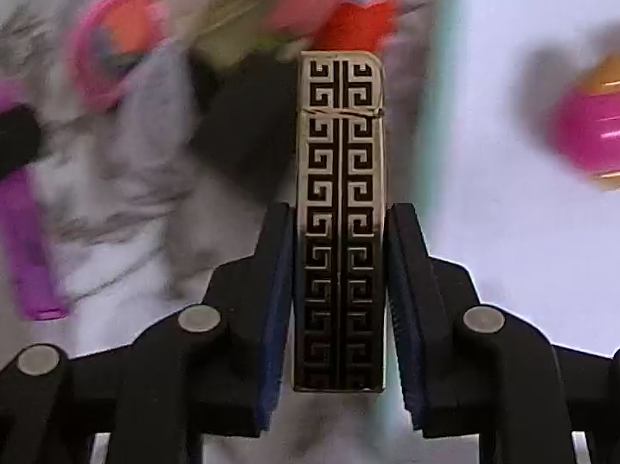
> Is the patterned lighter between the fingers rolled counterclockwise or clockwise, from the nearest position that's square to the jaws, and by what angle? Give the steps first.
Ends: upper (340, 47); lower (337, 394)
Axis, lower to upper (right, down, forward): x=0.02, y=-1.00, z=0.02
Fingers: x=0.04, y=-0.52, z=0.85
Result: 1° clockwise
